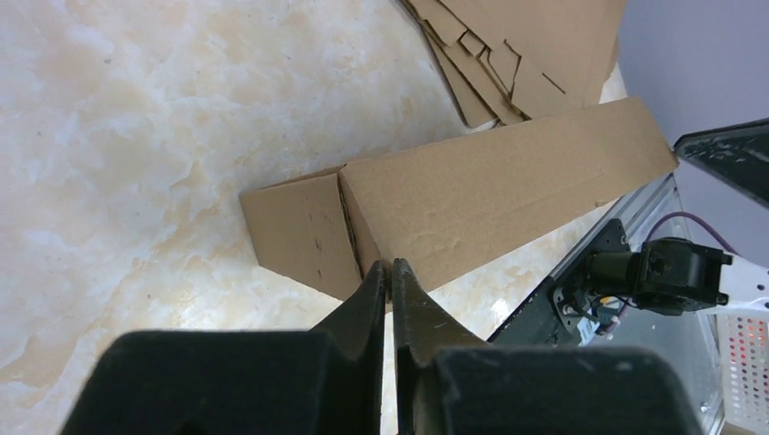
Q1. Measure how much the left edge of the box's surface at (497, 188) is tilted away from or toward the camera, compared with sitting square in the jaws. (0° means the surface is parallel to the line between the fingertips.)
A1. 26 degrees toward

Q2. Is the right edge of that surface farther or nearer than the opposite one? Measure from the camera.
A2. farther

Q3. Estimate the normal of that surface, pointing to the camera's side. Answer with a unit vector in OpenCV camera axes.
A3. x=0.43, y=-0.28, z=-0.86

